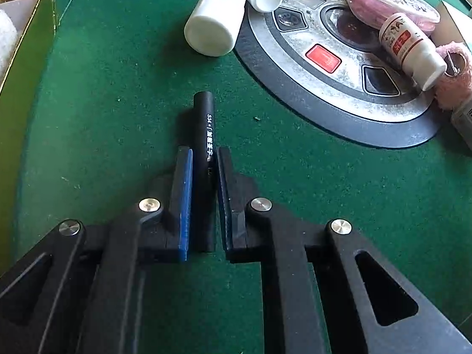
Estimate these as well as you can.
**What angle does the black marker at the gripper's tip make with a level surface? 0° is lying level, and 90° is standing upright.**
1°

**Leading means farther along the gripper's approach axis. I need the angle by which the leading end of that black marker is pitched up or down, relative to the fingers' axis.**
up by 37°

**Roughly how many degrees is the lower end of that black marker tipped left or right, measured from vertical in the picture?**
left by 1°

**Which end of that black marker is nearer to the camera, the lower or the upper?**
lower

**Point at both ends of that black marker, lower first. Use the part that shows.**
(202, 251) and (203, 91)

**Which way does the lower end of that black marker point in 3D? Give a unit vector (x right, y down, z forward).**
(0.05, 0.94, -0.33)

